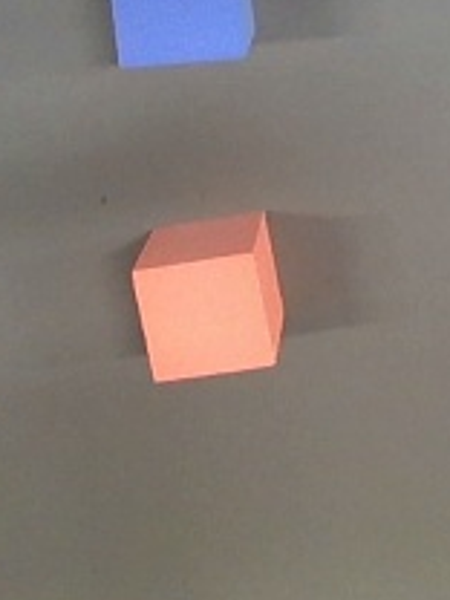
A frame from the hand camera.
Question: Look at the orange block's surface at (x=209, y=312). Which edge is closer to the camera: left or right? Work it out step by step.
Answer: Normal (right, down, forward): [-0.12, 0.38, -0.92]
Result: the right edge

